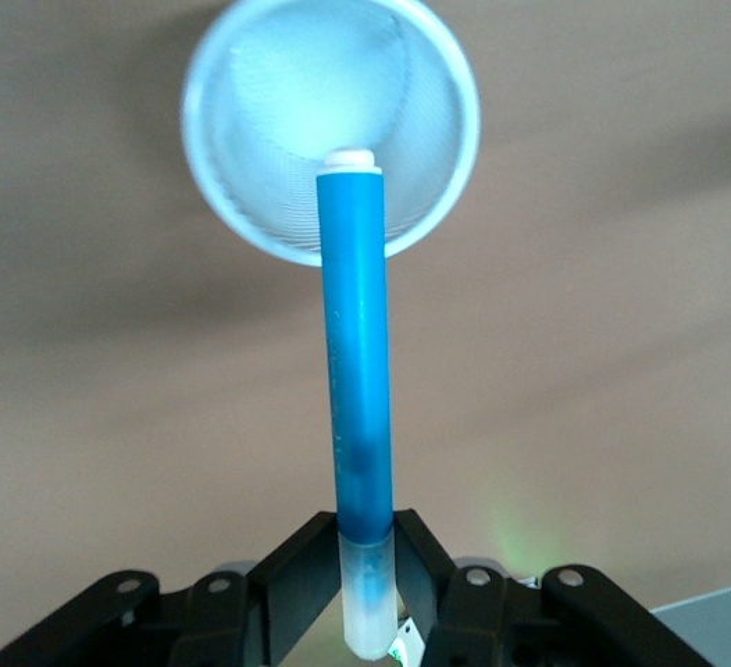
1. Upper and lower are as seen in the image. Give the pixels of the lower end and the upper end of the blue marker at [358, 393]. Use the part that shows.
[375, 659] and [344, 149]
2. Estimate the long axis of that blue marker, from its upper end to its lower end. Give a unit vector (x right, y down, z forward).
(0.05, 0.97, 0.24)
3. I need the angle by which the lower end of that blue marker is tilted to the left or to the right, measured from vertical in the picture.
4° to the right
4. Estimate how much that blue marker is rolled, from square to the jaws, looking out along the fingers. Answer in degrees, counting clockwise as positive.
-2
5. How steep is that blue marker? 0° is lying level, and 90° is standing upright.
24°
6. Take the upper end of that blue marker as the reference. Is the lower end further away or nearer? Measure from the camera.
Further away
